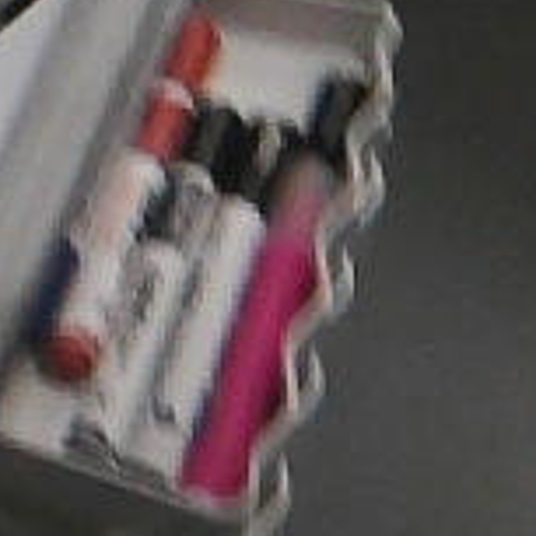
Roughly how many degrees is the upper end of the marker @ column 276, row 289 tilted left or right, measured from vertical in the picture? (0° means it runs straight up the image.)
Right by 17 degrees
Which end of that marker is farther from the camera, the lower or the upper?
Upper
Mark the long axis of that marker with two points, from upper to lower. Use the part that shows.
column 341, row 77 and column 214, row 498
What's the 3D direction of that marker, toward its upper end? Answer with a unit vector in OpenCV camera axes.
x=0.21, y=-0.72, z=0.66
